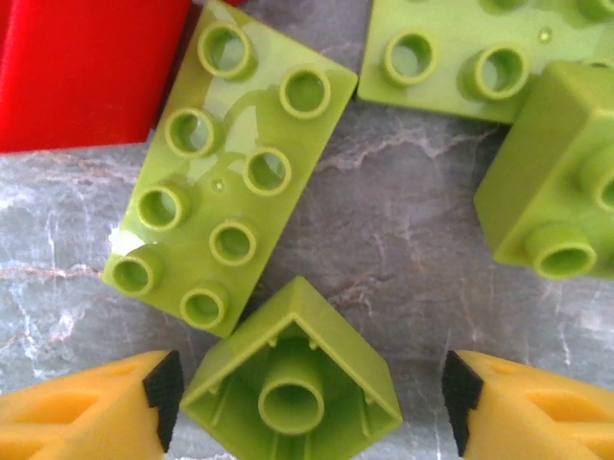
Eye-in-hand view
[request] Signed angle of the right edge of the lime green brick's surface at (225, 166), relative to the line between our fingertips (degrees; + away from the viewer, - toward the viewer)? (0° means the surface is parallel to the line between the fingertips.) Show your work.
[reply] Normal (right, down, forward): [-0.03, 0.25, -0.97]
Line between the fingertips: [1.00, 0.00, -0.01]
Result: -1
